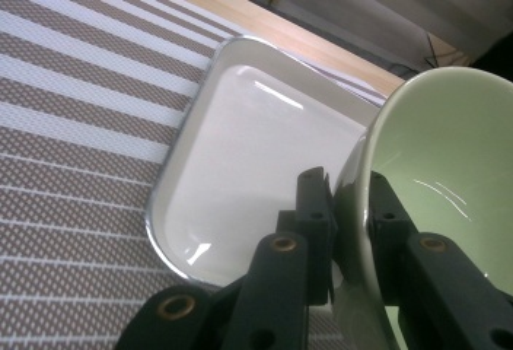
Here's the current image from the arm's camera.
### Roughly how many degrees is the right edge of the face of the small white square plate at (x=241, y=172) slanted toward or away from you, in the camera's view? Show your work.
Normal (right, down, forward): [0.41, -0.39, -0.82]
Result: Away by 24 degrees

